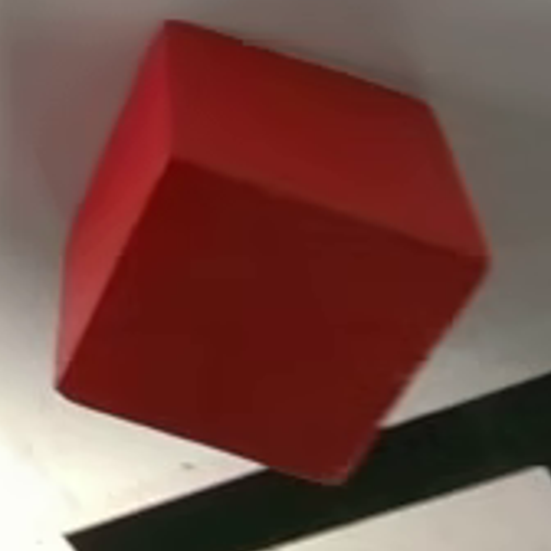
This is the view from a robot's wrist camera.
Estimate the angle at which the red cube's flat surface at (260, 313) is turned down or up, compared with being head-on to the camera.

35° down

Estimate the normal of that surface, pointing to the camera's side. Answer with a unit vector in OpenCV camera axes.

x=0.09, y=0.55, z=-0.83

